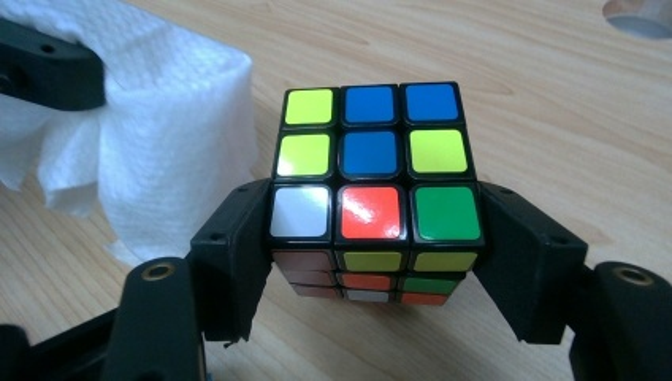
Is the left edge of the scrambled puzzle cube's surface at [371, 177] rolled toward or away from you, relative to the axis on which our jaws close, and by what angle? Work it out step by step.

Normal (right, down, forward): [-0.10, -0.51, -0.86]
Line between the fingertips: [1.00, 0.01, 0.01]
Result: 6° away from me.

